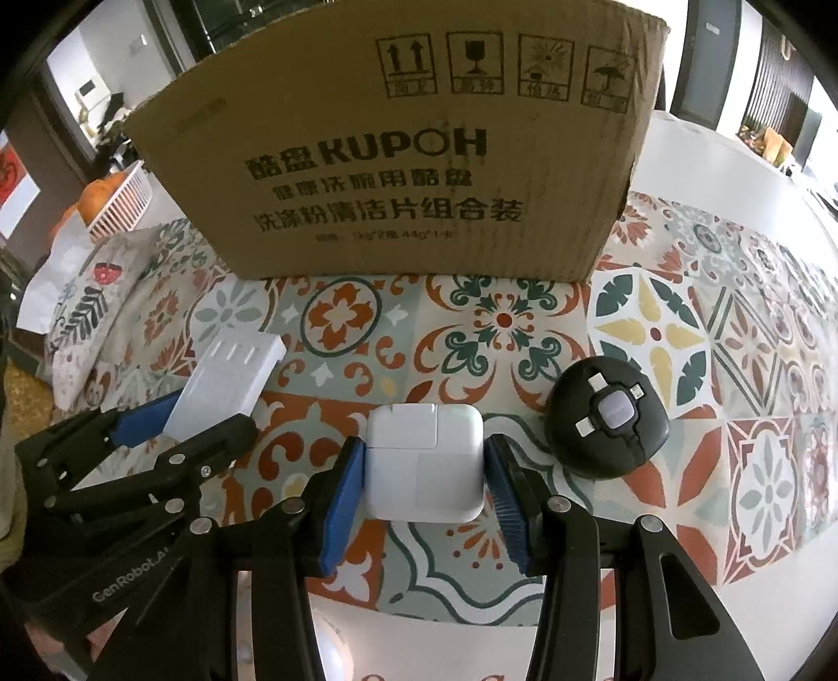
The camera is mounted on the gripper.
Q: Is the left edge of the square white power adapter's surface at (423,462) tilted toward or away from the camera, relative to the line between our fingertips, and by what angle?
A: 5 deg away
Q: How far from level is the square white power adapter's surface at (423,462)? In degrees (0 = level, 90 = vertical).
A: 6 deg
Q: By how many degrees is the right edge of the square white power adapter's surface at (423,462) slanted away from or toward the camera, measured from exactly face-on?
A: 5 deg toward
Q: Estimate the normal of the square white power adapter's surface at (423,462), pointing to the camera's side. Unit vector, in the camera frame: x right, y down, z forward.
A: x=-0.10, y=-0.39, z=-0.92
